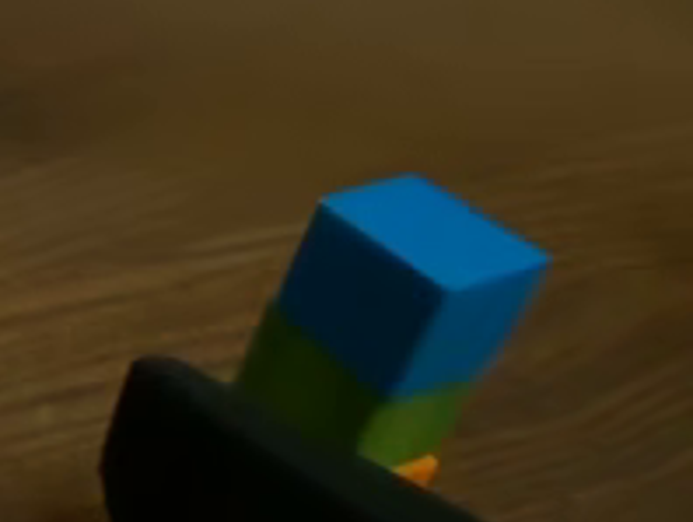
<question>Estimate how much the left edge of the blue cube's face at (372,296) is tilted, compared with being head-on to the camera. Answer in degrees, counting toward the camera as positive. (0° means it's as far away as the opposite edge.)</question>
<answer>-46</answer>
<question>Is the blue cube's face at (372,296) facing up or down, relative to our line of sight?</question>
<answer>Down</answer>
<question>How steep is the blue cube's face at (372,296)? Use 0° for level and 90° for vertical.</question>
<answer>89 deg</answer>
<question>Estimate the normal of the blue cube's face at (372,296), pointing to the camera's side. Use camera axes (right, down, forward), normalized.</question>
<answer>[-0.71, 0.18, -0.68]</answer>
